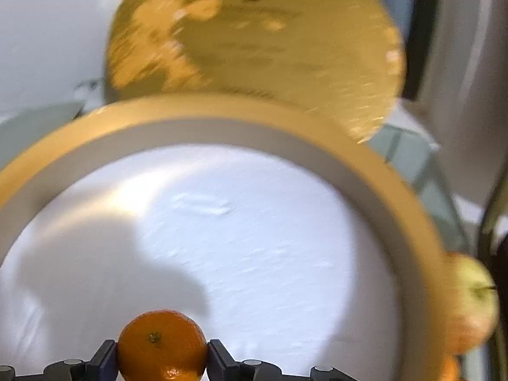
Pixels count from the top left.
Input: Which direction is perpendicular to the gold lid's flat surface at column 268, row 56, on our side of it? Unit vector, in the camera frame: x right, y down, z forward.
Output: [-0.05, -0.07, -1.00]
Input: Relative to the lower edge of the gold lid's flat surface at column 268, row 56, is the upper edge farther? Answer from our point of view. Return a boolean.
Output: true
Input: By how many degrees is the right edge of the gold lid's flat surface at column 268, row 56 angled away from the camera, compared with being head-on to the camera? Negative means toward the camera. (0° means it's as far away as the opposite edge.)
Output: 0
